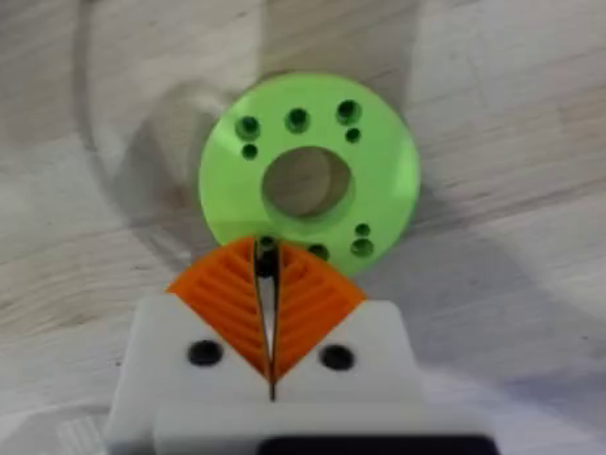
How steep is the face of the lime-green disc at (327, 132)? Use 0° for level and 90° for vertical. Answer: 0 degrees
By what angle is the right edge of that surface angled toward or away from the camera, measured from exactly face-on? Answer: away by 5 degrees
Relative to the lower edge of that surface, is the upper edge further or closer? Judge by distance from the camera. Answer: closer
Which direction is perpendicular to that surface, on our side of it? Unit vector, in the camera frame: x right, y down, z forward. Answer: (0.04, 0.39, -0.92)
